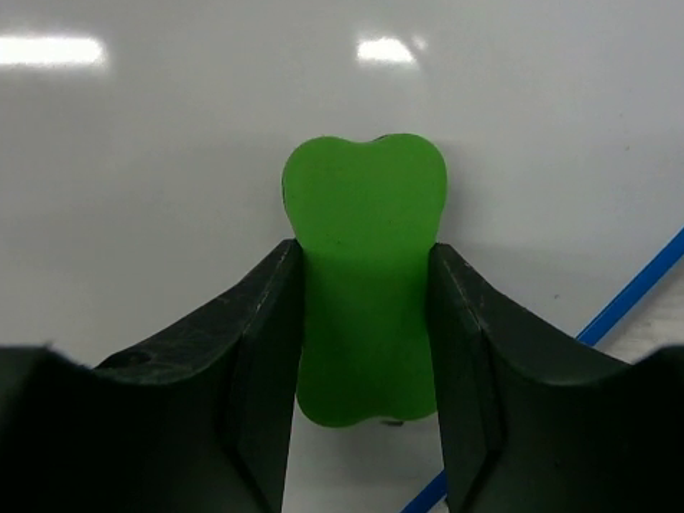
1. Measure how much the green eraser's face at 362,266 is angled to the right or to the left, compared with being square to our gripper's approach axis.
right by 4 degrees
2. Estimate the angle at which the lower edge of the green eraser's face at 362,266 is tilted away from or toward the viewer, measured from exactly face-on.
away by 14 degrees
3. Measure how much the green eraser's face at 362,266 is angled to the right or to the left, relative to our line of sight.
right by 3 degrees
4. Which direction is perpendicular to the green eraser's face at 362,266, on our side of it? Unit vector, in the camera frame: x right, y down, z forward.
(0.01, 0.23, -0.97)
